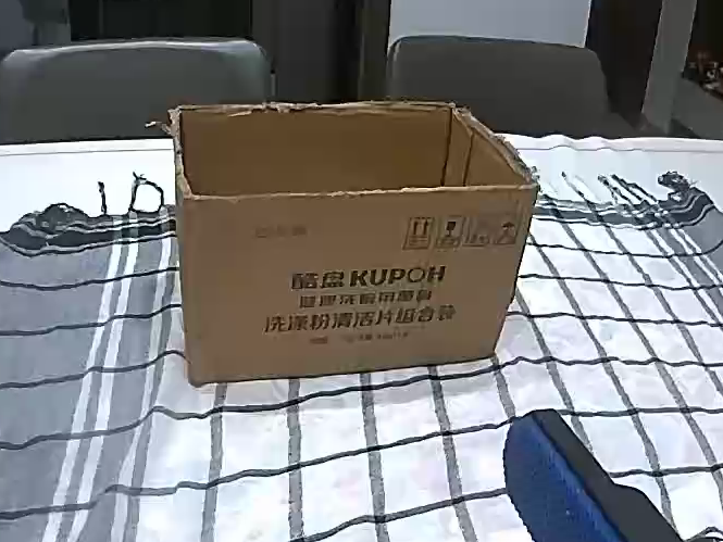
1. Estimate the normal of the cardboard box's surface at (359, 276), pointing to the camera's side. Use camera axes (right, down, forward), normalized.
x=0.24, y=0.58, z=-0.78
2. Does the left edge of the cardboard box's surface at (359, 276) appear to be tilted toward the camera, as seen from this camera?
Yep.
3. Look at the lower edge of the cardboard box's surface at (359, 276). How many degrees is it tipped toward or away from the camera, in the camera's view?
Away from the camera by 37 degrees.
